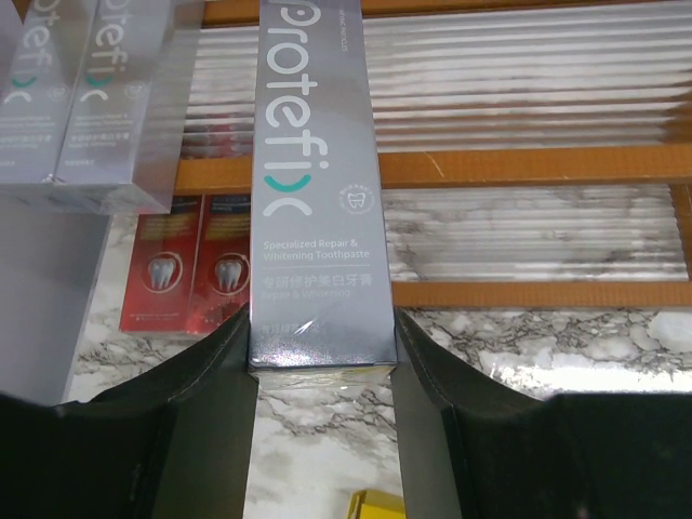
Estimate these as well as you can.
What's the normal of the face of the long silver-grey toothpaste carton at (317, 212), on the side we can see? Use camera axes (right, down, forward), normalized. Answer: (0.04, -0.40, -0.91)
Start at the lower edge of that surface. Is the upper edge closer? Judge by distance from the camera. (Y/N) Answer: N
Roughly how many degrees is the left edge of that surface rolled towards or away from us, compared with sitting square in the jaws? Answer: 3 deg towards
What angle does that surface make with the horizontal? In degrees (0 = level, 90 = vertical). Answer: 11 deg
